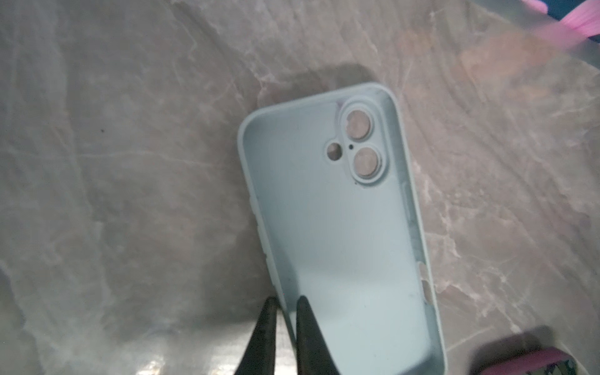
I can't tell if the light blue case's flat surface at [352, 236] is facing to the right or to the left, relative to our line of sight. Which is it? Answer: To the right
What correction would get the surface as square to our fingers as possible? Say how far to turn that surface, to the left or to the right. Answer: Turn it to the left by 12°
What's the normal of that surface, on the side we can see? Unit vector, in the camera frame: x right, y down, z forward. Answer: (0.25, 0.03, -0.97)
